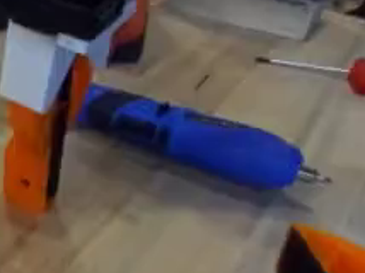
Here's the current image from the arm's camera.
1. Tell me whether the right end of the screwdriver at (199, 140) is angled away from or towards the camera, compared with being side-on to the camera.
Towards.
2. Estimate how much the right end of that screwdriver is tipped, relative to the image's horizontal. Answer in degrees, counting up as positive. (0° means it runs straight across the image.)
-18
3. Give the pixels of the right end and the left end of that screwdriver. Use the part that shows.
(329, 182) and (81, 103)
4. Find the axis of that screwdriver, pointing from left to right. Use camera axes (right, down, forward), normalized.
x=0.92, y=0.32, z=-0.24
